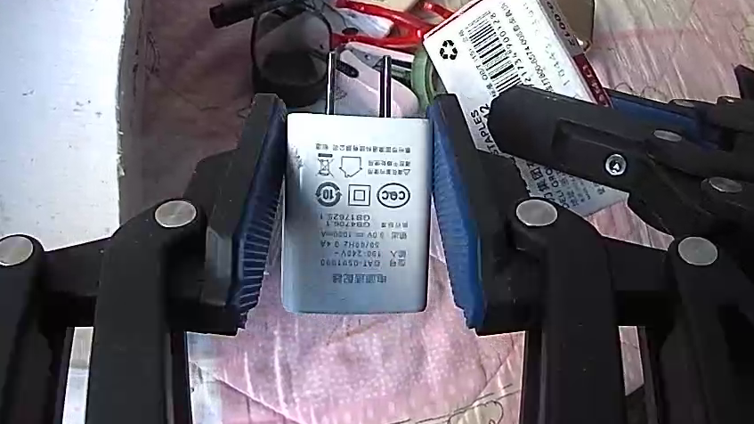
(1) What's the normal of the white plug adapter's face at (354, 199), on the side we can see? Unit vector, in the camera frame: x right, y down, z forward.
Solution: [0.20, 0.34, -0.92]
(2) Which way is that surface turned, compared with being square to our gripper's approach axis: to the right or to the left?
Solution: Right.
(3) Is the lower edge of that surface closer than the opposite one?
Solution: No.
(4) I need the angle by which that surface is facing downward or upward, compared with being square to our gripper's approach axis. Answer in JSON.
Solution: {"direction": "up", "degrees": 21}
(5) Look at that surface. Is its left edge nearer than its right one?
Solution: Yes.
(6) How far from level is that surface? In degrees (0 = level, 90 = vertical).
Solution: 37°.
